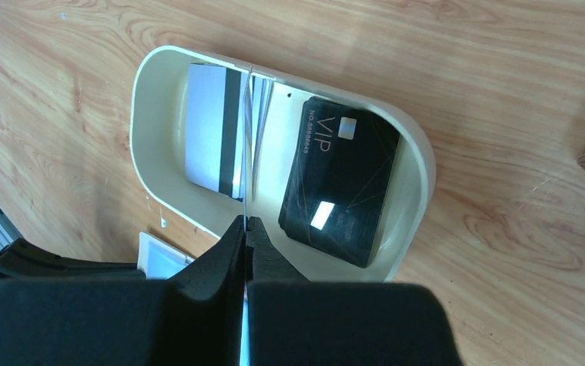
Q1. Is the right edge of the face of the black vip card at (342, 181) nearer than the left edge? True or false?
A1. True.

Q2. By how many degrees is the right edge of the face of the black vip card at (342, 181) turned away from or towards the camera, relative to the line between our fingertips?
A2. Towards the camera by 35 deg.

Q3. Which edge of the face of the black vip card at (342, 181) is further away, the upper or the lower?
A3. The lower edge.

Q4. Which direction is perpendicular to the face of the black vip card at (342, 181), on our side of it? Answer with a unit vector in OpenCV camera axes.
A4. x=-0.50, y=0.21, z=-0.84

